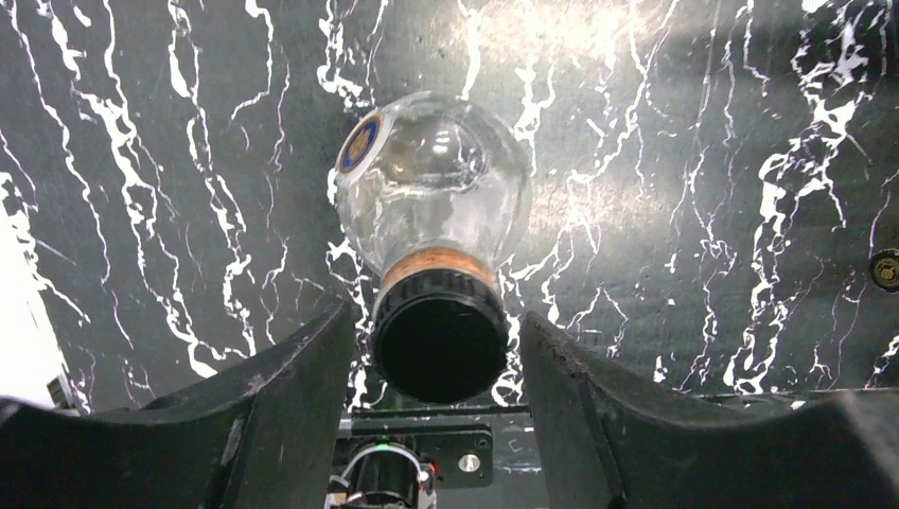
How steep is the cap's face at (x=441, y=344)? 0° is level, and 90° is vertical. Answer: 5°
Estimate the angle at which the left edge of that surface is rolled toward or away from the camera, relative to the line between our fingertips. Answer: 0°
